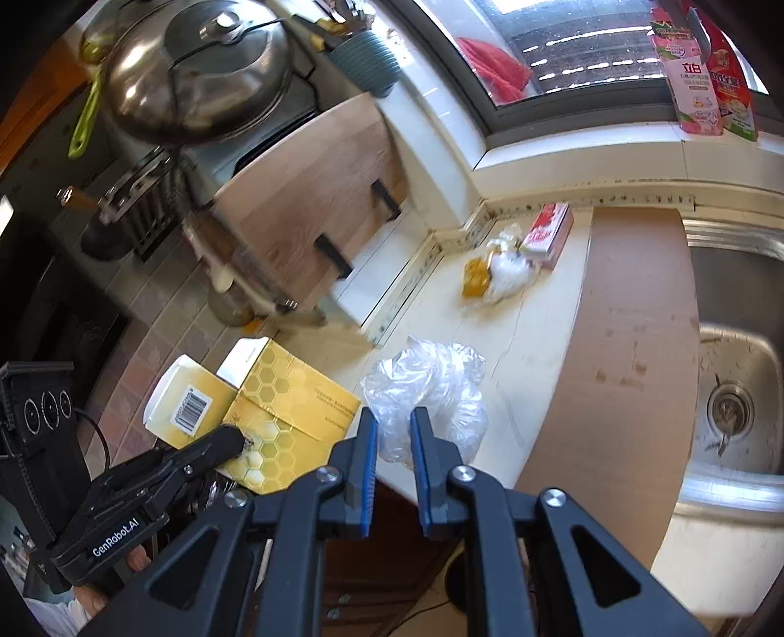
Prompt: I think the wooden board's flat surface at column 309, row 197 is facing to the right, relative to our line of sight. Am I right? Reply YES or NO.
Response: YES

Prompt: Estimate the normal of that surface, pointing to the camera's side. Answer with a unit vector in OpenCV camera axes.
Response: x=0.79, y=0.28, z=-0.54

